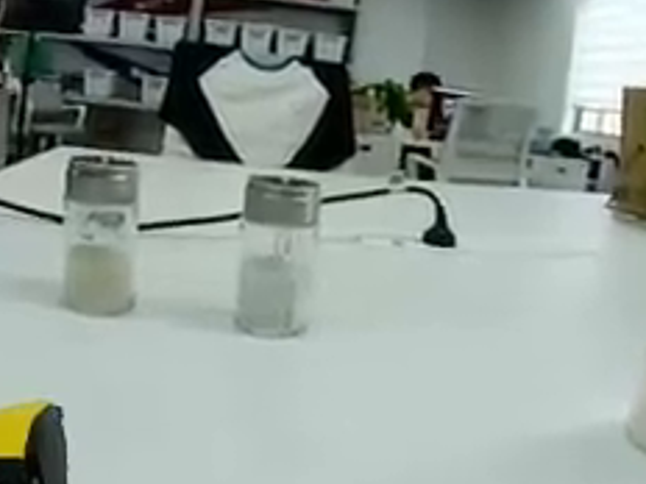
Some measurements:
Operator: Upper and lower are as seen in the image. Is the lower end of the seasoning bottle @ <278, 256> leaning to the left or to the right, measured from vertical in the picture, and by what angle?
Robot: To the left by 6°.
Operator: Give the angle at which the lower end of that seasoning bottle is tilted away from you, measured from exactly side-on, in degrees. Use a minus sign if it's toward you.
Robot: 13
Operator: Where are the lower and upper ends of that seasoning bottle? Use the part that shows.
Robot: <270, 336> and <288, 176>
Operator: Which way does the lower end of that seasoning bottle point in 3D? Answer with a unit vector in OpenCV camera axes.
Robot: (-0.12, 0.97, 0.19)
